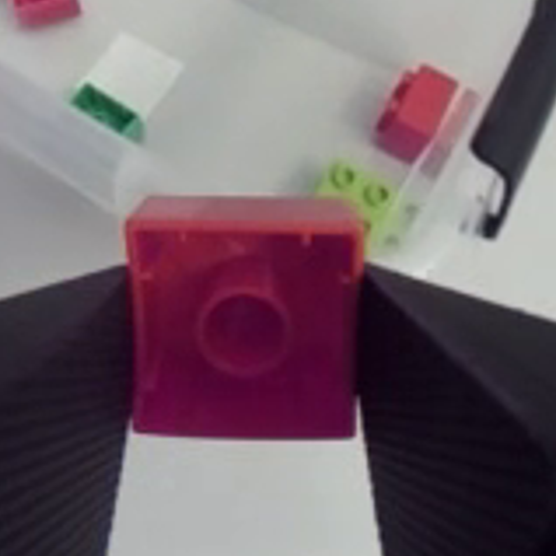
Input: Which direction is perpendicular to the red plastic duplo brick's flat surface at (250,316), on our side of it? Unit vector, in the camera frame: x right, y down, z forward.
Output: (0.00, 0.33, -0.94)
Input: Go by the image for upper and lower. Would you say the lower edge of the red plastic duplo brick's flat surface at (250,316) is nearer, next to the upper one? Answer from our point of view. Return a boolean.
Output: false
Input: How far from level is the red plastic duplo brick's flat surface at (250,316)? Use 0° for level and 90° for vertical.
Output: 36°
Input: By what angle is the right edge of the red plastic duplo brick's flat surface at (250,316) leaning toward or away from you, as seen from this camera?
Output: 2° toward me
